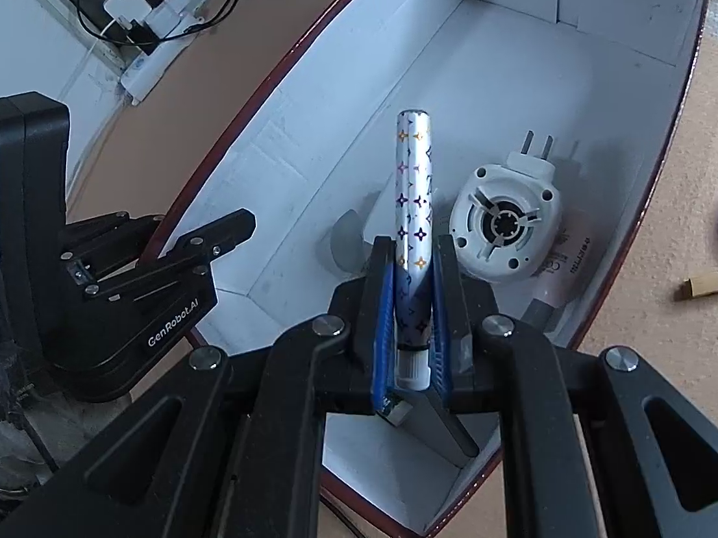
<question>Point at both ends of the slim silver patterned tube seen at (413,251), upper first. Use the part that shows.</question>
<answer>(411,109) and (415,391)</answer>
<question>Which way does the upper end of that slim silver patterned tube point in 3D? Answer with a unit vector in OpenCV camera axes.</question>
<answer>[0.01, -1.00, -0.02]</answer>
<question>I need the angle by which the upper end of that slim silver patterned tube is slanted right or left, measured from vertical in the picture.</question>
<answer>left by 1 deg</answer>
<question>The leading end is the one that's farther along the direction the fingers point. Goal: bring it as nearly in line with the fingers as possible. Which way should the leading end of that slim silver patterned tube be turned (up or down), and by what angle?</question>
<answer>turn it down by 58 deg</answer>
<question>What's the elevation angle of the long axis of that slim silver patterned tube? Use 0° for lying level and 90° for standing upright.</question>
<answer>11 deg</answer>
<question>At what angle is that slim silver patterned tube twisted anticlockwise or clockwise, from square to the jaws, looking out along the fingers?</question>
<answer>anticlockwise by 1 deg</answer>
